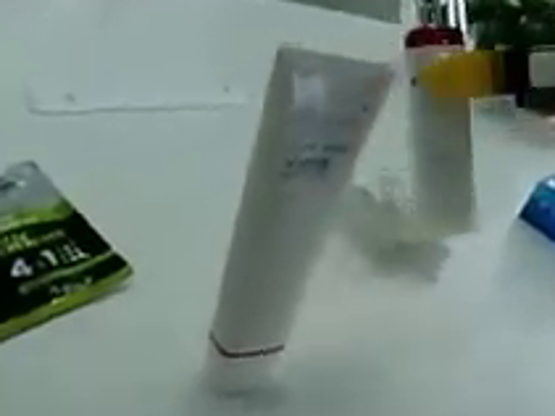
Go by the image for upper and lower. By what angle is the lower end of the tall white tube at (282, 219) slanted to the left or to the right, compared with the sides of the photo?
to the left by 16°
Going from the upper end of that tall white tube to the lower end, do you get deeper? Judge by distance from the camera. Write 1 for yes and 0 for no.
1
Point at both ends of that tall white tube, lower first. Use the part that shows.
(236, 392) and (337, 48)
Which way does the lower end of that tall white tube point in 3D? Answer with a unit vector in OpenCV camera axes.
(-0.24, 0.84, 0.49)
